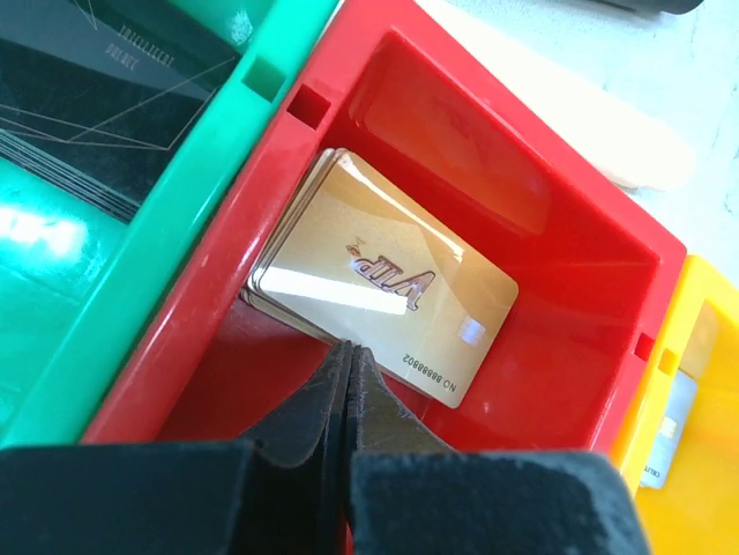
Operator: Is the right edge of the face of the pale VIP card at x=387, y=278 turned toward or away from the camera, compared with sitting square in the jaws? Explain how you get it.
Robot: Normal (right, down, forward): [0.36, 0.02, -0.93]
Line between the fingertips: [1.00, 0.00, 0.00]
Result: away
